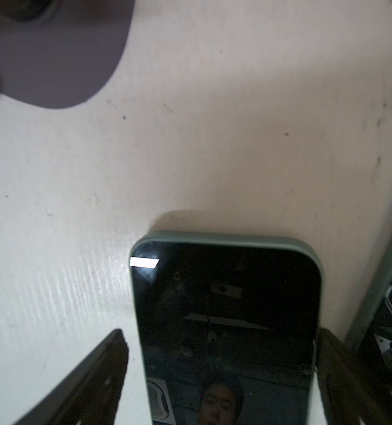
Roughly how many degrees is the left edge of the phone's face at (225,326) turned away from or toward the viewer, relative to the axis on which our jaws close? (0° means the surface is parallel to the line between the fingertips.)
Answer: 10° away
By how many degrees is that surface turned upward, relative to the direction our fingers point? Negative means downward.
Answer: 9
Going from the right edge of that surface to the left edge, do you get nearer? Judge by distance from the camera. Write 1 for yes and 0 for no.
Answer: 0
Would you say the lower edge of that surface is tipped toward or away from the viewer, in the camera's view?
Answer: away
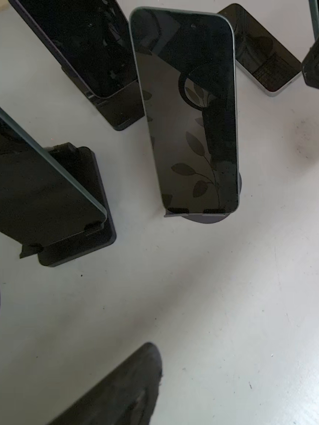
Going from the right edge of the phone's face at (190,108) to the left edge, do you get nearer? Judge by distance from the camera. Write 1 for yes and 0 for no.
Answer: 0
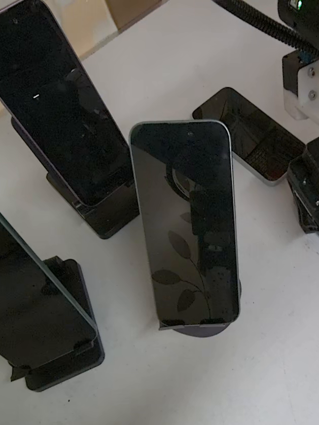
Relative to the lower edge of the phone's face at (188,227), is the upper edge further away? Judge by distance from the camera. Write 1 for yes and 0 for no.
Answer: 0
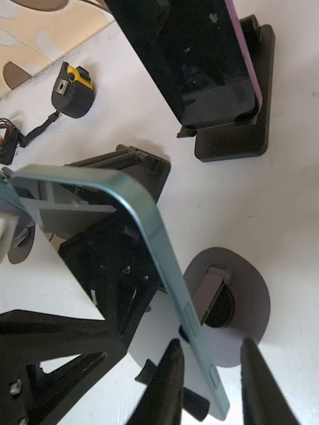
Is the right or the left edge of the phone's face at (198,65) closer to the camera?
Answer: right
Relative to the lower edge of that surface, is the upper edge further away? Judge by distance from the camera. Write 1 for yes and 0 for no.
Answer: 0
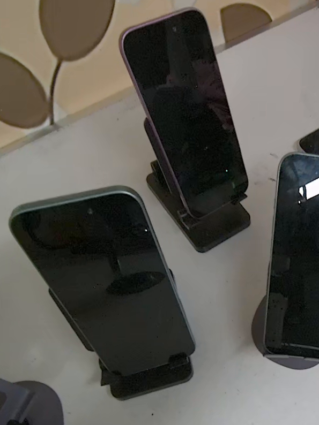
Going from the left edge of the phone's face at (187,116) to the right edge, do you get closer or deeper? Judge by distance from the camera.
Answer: deeper
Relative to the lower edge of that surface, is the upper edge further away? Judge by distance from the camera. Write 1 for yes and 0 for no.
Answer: 0
